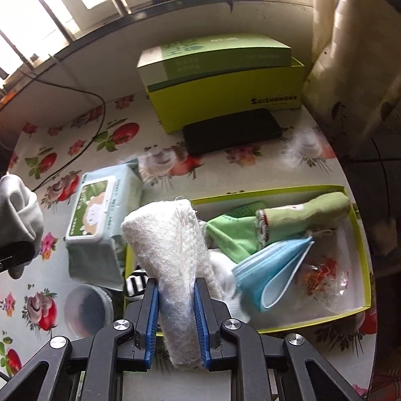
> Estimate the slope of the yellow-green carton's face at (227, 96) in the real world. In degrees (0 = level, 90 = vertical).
90°.
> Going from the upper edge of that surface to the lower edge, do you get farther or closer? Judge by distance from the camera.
Farther.
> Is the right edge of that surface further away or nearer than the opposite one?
Further away.
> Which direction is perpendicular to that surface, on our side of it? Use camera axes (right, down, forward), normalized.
x=0.16, y=0.84, z=-0.51
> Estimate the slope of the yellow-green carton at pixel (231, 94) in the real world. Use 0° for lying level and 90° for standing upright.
0°.
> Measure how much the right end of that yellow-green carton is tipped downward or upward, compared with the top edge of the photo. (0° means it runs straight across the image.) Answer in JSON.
{"direction": "up", "degrees": 10}
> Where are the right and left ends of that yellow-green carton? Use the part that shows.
(309, 86) and (155, 114)
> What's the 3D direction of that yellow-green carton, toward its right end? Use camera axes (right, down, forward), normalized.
x=0.97, y=-0.23, z=-0.08
